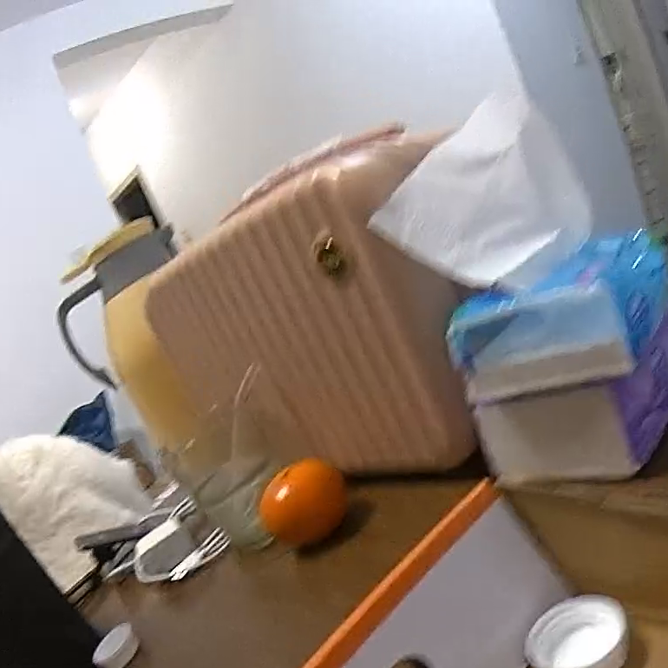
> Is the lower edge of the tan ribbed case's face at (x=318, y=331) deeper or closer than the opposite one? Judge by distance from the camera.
Deeper
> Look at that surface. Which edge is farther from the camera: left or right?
The left edge
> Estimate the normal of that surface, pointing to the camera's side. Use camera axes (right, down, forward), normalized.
[-0.63, 0.42, -0.66]
